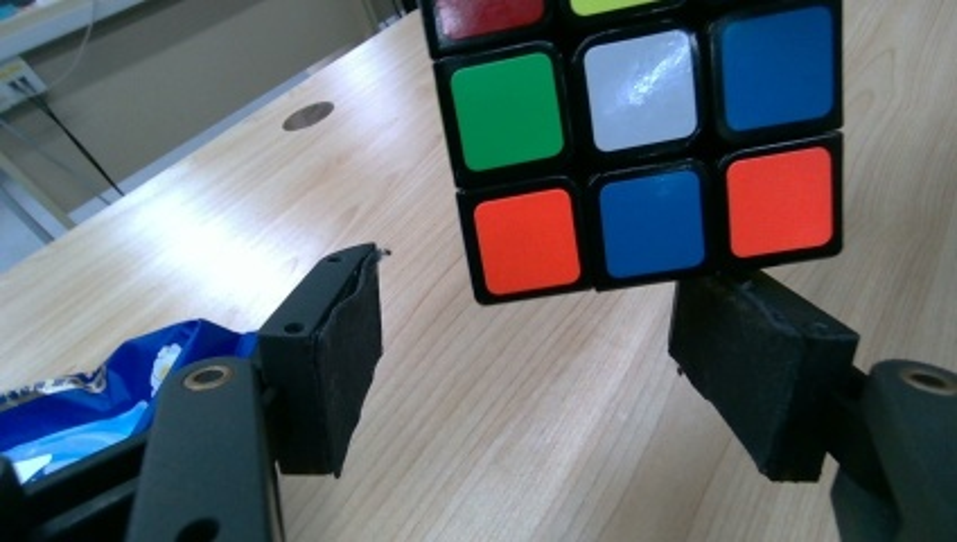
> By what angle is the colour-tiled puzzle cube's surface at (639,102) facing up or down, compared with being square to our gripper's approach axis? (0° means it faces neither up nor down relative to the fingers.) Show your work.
Normal (right, down, forward): [-0.05, 0.35, -0.94]
Fingers: [0.00, -0.30, 0.95]
Result: Down by 3 degrees
